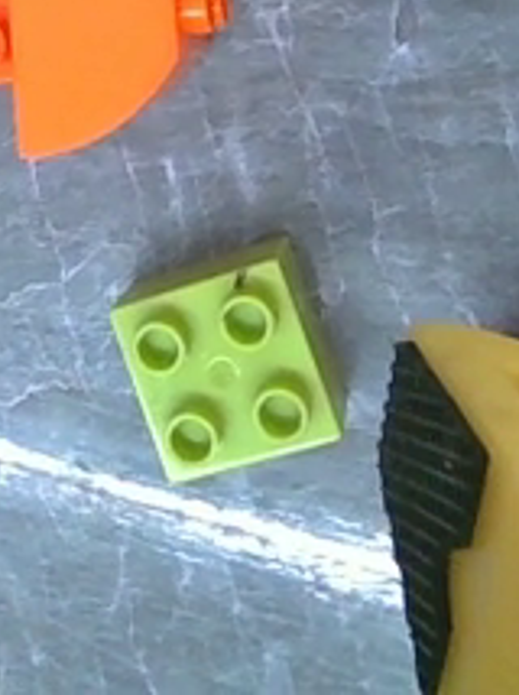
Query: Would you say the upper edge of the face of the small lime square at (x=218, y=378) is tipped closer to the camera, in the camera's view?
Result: yes
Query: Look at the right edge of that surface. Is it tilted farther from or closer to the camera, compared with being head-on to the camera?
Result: closer
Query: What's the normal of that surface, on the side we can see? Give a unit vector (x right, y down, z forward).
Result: (-0.13, 0.28, -0.95)
